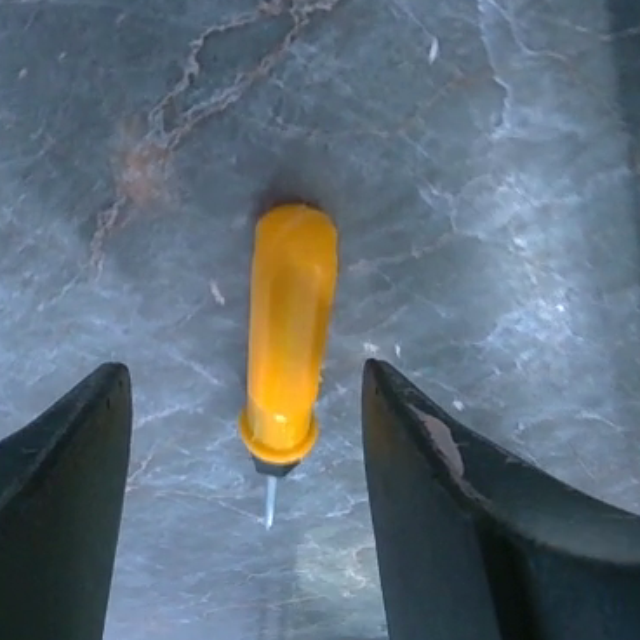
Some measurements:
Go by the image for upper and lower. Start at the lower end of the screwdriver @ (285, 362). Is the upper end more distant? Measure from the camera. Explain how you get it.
Ends: upper (302, 204); lower (268, 527)
Axis, lower to upper (right, down, forward): x=0.10, y=-0.66, z=-0.75
Result: No
